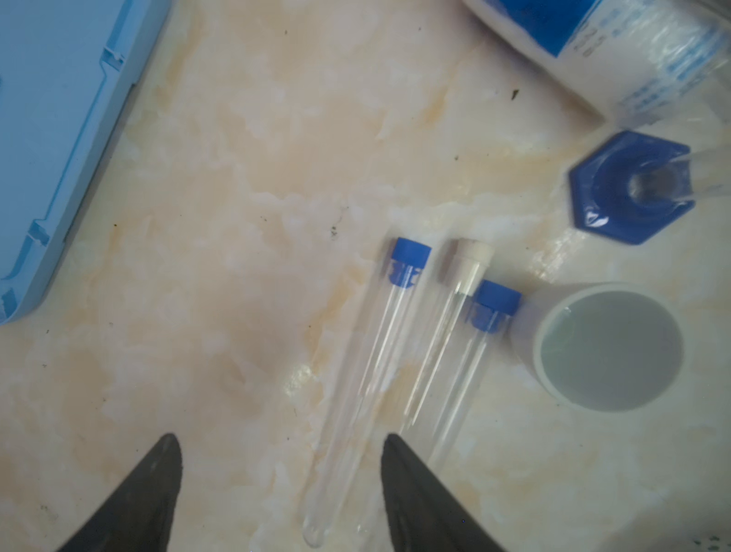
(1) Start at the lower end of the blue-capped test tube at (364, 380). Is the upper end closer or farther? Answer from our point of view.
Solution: Closer.
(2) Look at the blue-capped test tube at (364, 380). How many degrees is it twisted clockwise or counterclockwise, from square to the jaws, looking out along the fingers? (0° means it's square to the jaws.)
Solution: Clockwise by 17 degrees.
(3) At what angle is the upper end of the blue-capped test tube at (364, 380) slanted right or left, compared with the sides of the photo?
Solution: Right by 19 degrees.
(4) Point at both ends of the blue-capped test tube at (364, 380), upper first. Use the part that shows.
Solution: (413, 241) and (307, 544)
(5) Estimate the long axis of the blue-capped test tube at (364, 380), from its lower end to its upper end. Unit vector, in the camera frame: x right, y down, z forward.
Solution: x=0.32, y=-0.94, z=-0.10
